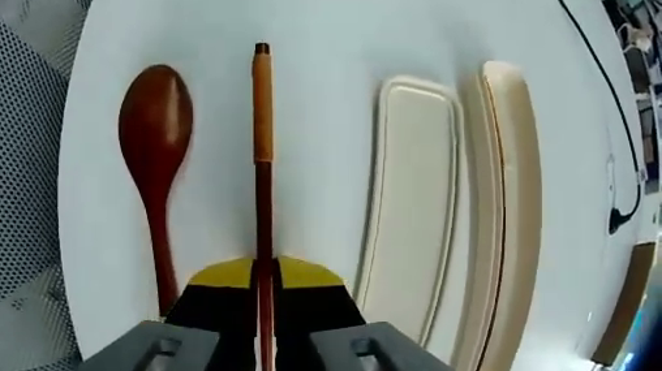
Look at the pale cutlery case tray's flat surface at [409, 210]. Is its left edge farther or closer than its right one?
closer
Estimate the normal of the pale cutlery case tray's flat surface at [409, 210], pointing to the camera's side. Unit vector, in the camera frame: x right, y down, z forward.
(0.25, -0.03, -0.97)
